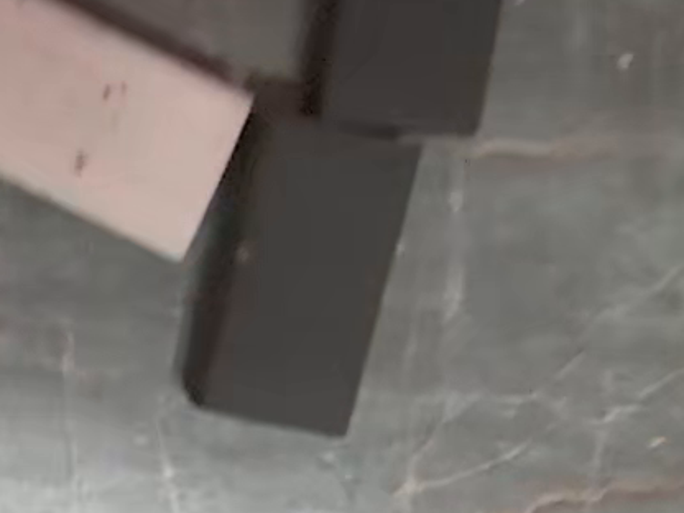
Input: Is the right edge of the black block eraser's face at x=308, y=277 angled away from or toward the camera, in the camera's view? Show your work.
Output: Normal (right, down, forward): [0.34, 0.10, -0.93]
Result: Away
